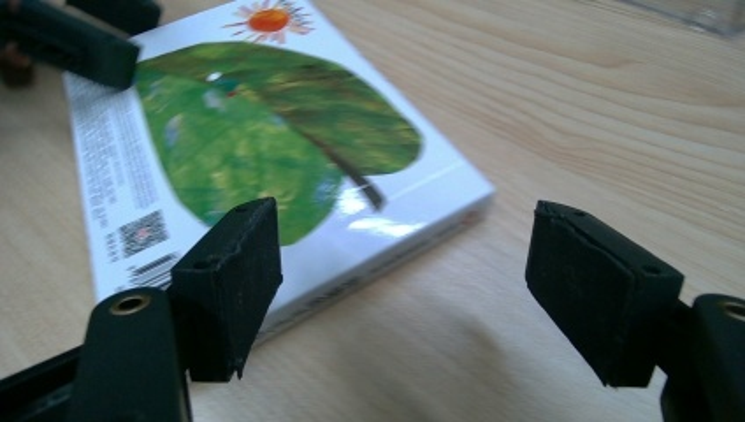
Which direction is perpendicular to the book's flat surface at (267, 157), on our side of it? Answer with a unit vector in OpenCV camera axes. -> [-0.07, -0.52, -0.85]
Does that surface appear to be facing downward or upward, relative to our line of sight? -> Up.
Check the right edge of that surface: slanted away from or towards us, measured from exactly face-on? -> Towards.
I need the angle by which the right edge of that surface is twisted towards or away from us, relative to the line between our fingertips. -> 5° towards.
